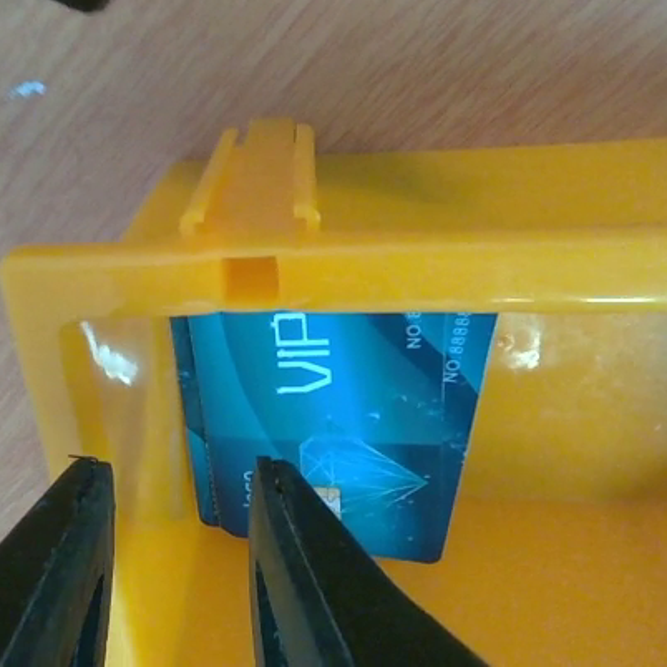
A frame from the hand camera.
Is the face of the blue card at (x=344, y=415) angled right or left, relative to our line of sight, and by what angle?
right by 2 degrees
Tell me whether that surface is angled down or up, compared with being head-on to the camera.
down
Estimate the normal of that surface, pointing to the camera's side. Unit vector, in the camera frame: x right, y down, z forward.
(0.02, 0.51, -0.86)
